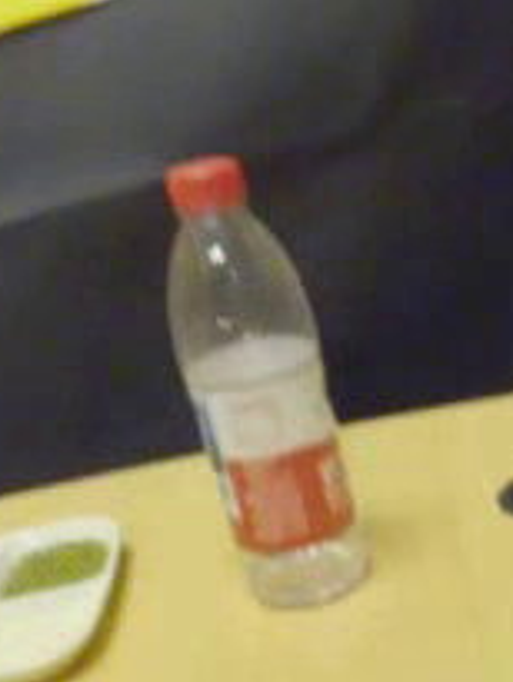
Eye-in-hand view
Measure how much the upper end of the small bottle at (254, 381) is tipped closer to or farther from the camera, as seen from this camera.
Closer to the camera by 14°.
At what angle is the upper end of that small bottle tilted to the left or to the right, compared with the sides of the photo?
To the left by 13°.
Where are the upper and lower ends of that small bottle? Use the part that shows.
(204, 158) and (309, 605)
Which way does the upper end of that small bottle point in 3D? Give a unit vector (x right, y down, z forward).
(-0.20, -0.96, -0.18)
